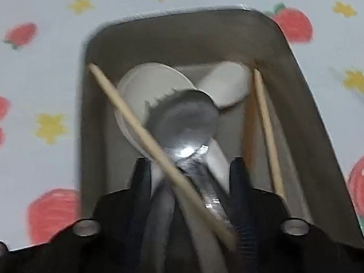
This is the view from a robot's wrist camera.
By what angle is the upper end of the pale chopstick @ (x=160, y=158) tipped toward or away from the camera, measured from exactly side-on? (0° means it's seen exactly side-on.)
18 deg away from the camera
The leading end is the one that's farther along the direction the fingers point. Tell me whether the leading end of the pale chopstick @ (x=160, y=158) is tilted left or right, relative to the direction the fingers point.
Left
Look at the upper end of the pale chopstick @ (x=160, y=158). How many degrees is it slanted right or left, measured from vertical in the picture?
38 deg left
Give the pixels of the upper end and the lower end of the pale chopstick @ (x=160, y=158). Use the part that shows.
(x=90, y=63) and (x=235, y=249)
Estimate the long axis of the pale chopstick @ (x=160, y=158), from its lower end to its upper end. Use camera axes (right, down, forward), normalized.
(-0.61, -0.74, 0.28)
